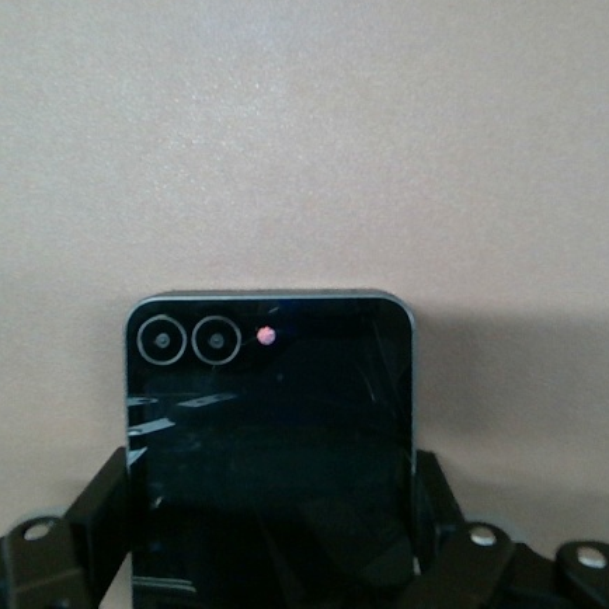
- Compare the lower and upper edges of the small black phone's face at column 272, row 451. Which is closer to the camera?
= the upper edge
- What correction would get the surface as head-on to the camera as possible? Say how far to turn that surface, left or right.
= turn it right by 5°
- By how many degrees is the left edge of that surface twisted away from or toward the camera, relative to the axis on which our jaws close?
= away from the camera by 1°
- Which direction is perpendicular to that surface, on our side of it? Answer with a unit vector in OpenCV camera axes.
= (-0.03, 0.07, -1.00)
